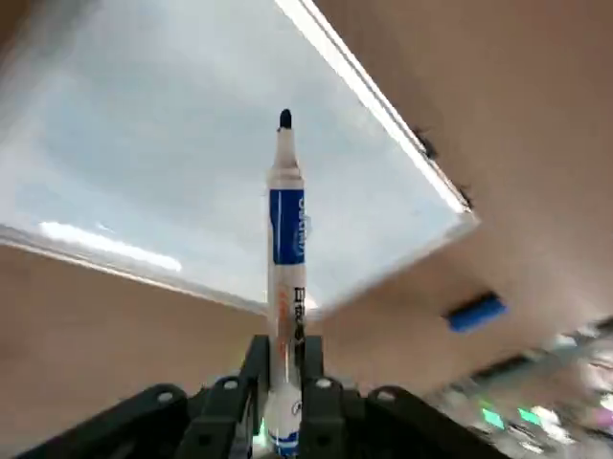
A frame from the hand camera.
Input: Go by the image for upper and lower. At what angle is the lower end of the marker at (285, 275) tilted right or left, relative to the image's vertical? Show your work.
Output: Ends: lower (285, 456); upper (285, 109)
Result: 0°.
